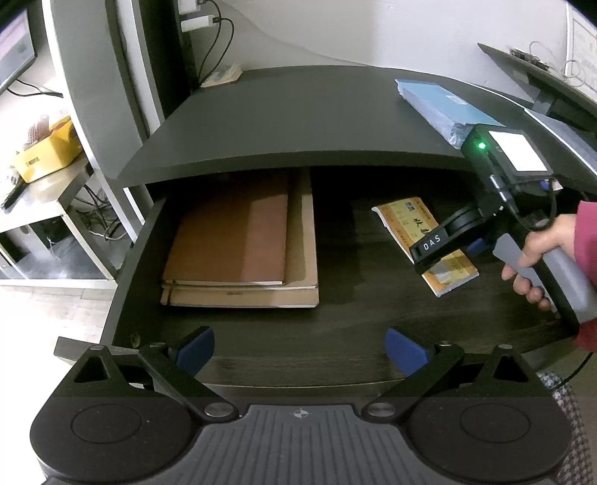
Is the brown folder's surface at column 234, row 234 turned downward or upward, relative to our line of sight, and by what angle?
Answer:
up by 44°
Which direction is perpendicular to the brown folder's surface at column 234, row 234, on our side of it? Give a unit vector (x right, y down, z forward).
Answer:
(-0.03, -0.66, -0.75)
